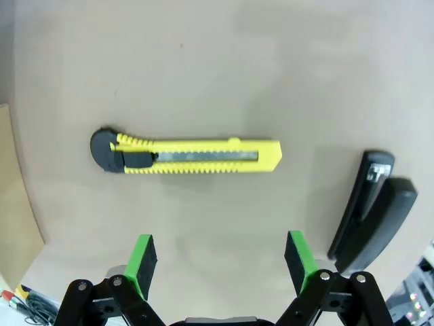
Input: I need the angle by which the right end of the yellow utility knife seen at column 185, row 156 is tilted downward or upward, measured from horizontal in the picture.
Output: downward by 1 deg
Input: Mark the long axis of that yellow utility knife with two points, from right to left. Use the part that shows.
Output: column 281, row 158 and column 90, row 155
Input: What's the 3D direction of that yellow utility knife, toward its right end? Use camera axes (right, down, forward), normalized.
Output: [1.00, 0.02, 0.04]
